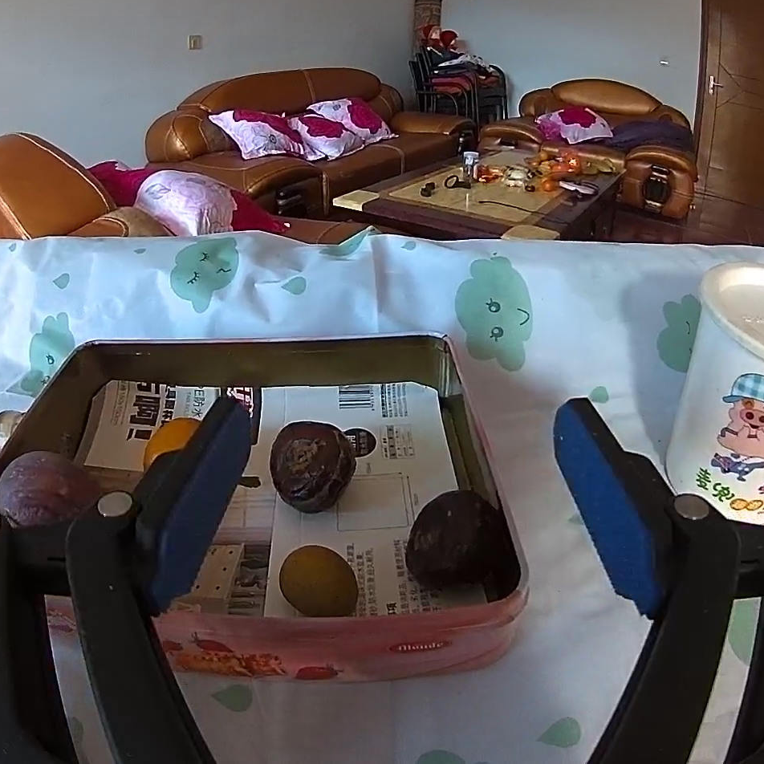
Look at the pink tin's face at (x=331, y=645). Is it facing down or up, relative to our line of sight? Down
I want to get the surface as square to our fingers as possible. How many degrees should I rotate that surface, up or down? Turn it up by 7°
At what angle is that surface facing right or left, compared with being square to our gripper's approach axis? Right by 5°
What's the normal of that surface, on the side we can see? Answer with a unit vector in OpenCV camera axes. [0.06, 0.57, -0.82]
